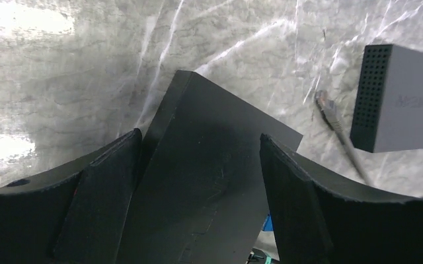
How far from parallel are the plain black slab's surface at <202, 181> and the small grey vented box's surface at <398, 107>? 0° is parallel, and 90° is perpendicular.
2 deg
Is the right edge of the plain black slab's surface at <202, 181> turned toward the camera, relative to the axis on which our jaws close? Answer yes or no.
no
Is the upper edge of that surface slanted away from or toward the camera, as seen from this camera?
toward the camera
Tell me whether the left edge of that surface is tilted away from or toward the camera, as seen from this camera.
toward the camera
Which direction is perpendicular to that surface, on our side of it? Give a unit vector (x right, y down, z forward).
x=0.49, y=0.22, z=-0.84
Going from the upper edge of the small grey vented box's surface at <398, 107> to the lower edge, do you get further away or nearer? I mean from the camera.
further away
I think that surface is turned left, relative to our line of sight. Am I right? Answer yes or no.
no
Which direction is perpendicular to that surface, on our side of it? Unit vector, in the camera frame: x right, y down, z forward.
x=0.47, y=0.25, z=-0.85
